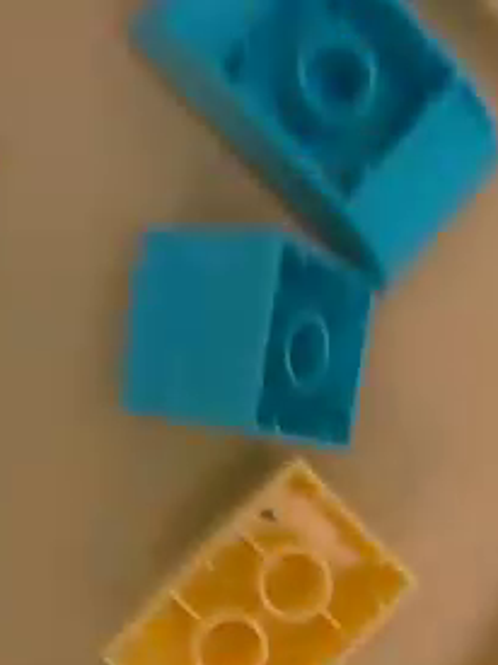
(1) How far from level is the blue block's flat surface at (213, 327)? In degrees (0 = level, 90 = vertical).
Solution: 45 degrees
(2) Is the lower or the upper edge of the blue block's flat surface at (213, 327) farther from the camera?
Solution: Upper
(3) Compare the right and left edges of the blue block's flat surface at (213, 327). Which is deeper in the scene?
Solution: Left
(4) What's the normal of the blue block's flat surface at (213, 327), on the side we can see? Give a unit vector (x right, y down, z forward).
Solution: x=-0.61, y=-0.15, z=-0.78
